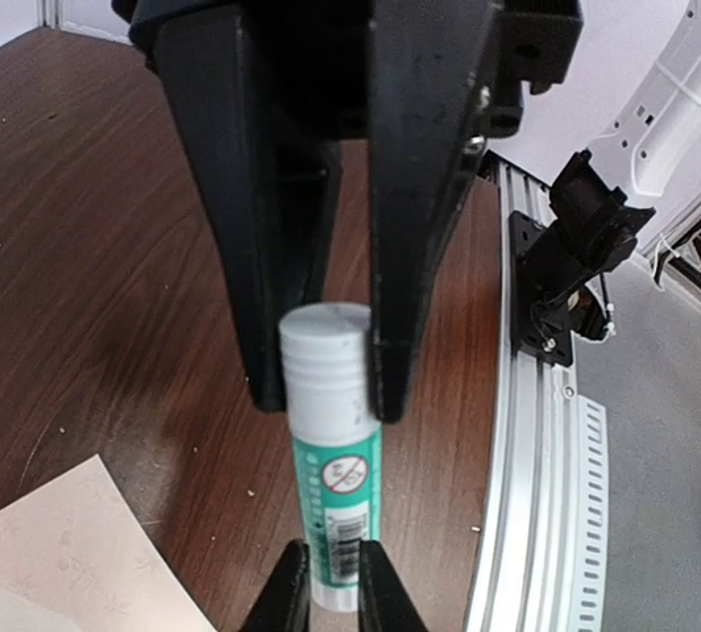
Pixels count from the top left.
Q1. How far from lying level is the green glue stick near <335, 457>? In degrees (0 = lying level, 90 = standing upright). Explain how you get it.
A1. Ends: lower <341, 612>; upper <329, 303>
Axis, upper to lower (right, down, forward): (0.02, 0.94, 0.34)
Up: (0.32, -0.54, -0.78)
Result: 50°

